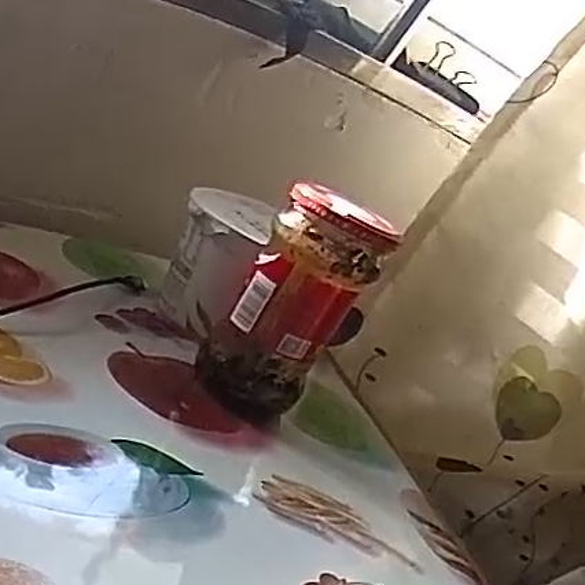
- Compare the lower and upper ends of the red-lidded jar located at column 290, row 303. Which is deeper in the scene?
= The lower end.
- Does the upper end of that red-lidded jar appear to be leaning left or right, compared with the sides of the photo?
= Right.
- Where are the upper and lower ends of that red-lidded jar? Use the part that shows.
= column 351, row 200 and column 230, row 409
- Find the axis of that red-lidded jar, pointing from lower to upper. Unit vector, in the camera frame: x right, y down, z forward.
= x=0.46, y=-0.86, z=-0.24
